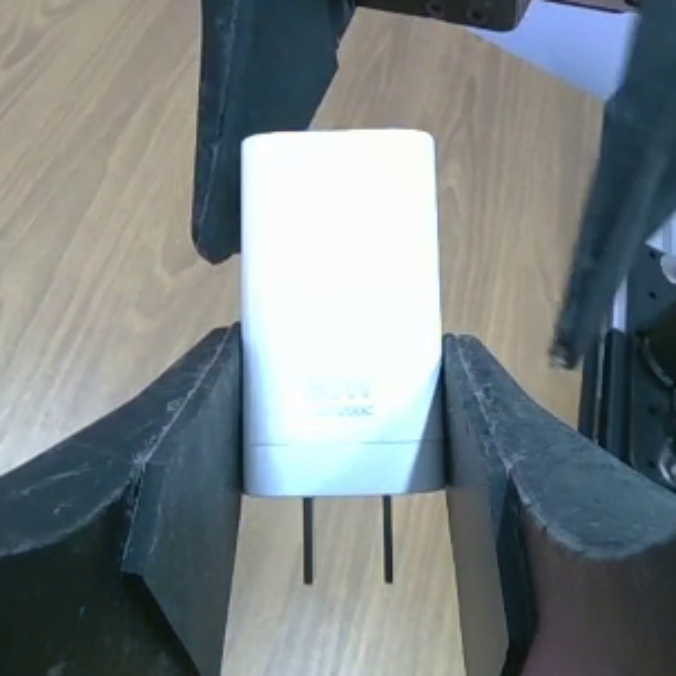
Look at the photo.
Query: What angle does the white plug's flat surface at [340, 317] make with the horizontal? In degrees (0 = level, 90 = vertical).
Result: 37°.
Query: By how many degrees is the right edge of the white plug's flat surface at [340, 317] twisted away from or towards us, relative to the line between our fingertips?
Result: Away from us by 1°.
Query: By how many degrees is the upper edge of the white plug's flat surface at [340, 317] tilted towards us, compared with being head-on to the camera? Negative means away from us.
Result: -5
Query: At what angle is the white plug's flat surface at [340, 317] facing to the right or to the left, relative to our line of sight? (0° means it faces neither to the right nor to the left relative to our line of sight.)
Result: To the left by 2°.
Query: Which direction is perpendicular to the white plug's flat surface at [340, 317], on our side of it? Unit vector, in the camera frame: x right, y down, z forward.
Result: [-0.03, -0.06, -1.00]
